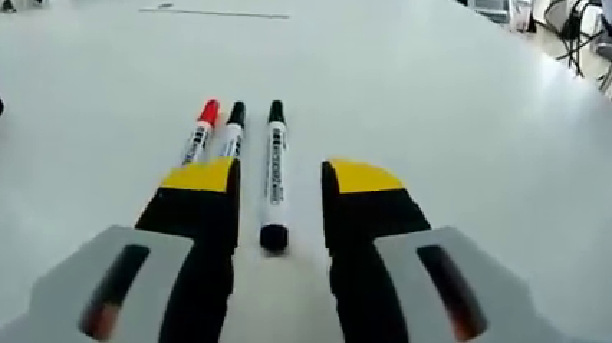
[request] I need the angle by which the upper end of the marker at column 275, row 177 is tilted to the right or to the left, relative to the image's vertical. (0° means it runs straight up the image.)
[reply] Right by 2°.
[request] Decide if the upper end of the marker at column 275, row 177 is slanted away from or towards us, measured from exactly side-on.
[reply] Away.
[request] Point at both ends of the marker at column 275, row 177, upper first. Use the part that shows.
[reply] column 277, row 101 and column 273, row 251
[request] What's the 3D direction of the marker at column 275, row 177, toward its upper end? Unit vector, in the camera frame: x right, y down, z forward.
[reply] (-0.07, -0.71, 0.70)
